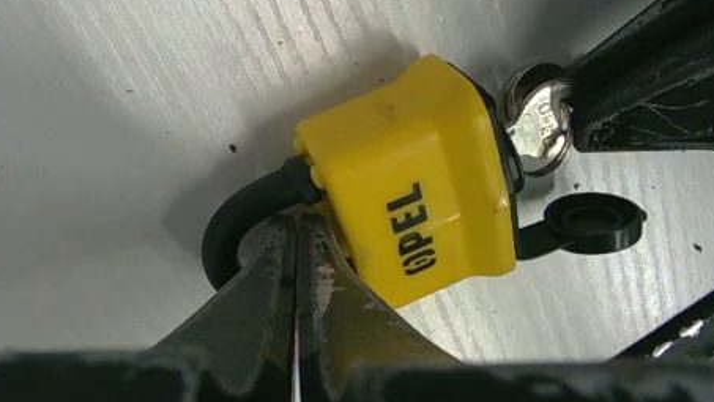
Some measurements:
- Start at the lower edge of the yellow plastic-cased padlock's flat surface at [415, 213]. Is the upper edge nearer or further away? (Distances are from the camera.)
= nearer
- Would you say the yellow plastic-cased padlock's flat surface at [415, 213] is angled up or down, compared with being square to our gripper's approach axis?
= up
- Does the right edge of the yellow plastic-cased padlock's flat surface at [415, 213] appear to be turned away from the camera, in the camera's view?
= yes
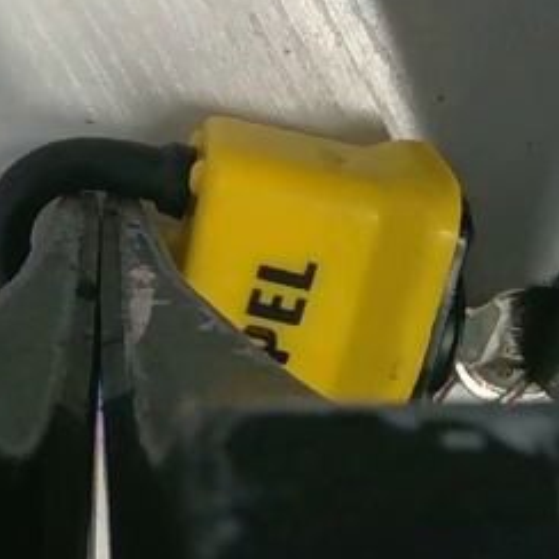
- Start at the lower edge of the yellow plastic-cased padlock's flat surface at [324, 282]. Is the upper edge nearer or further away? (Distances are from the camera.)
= nearer
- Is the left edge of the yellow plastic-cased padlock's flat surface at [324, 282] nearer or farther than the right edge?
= nearer
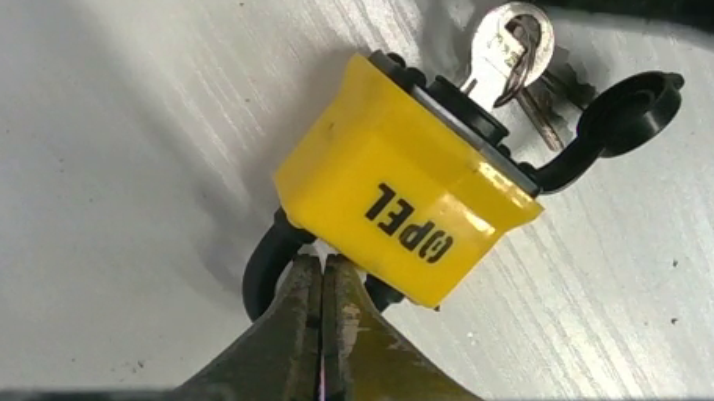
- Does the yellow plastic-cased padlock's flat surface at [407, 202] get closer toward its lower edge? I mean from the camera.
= no
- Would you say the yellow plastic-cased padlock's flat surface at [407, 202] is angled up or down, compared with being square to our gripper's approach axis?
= up
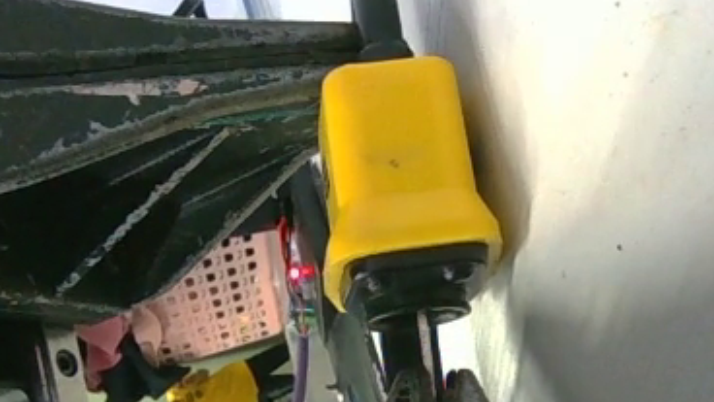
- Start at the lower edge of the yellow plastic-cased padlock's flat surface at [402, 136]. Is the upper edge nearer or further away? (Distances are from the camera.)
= further away
